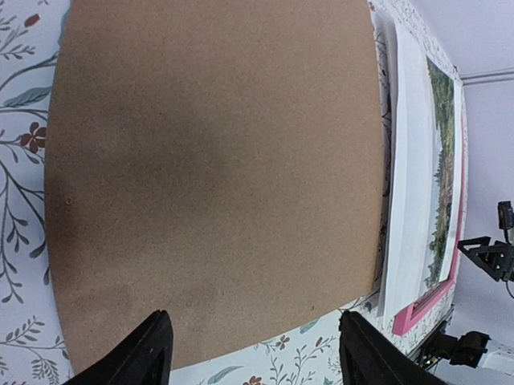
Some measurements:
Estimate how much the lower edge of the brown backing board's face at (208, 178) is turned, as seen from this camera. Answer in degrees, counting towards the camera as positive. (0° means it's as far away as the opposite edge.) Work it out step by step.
Normal (right, down, forward): [0.59, 0.04, -0.81]
Result: 0
